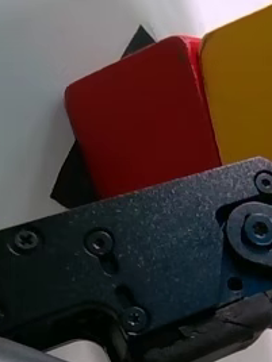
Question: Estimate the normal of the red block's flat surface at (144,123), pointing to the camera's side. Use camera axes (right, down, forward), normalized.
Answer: (-0.62, 0.13, -0.78)

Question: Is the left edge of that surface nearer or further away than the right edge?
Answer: Further away.

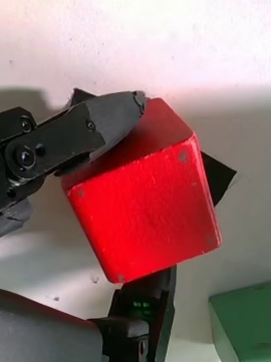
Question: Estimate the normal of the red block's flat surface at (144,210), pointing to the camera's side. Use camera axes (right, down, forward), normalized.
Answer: (0.20, 0.43, -0.88)

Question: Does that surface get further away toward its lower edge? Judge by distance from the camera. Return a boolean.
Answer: True

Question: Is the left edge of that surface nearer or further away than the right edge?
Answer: Nearer.

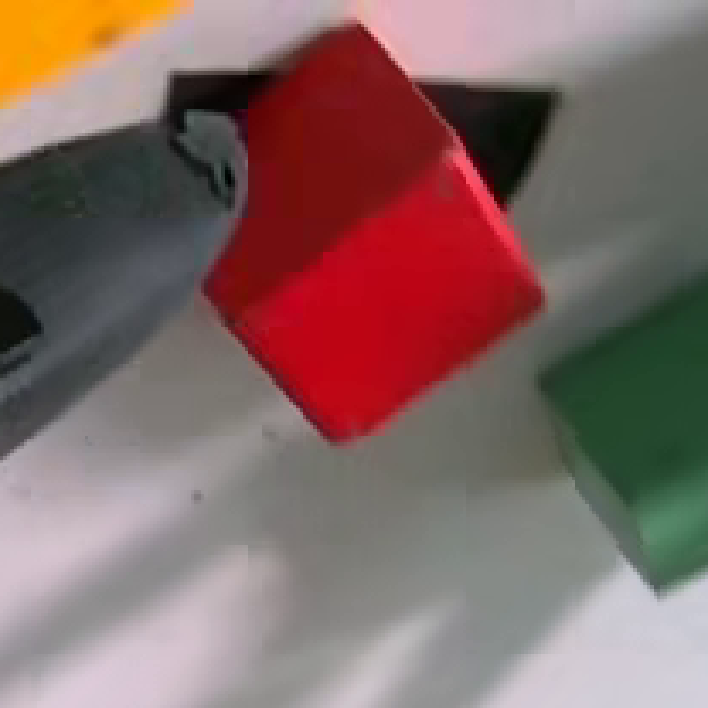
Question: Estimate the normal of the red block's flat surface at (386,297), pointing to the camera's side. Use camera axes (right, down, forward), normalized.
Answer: (0.39, 0.59, -0.71)

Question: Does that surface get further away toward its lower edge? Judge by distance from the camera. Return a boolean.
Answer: True

